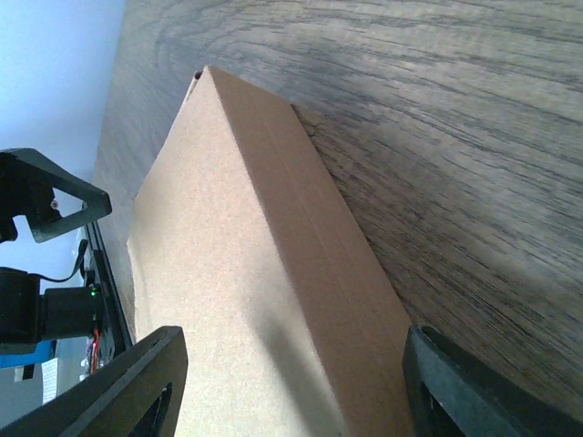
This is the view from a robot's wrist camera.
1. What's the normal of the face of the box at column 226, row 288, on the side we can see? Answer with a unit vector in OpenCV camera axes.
[-0.77, -0.10, -0.63]
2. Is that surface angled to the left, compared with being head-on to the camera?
yes
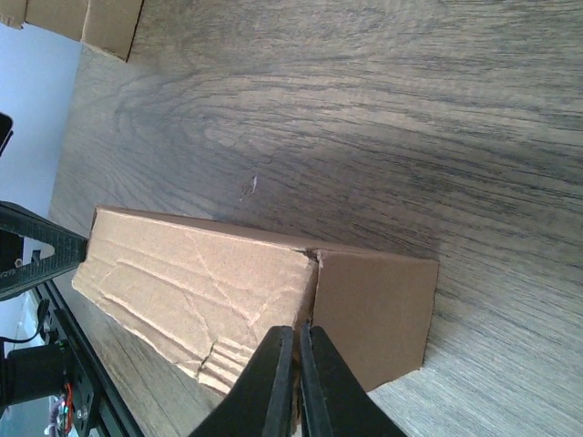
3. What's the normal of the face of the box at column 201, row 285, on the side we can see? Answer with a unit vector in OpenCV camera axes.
[-0.64, -0.28, -0.71]
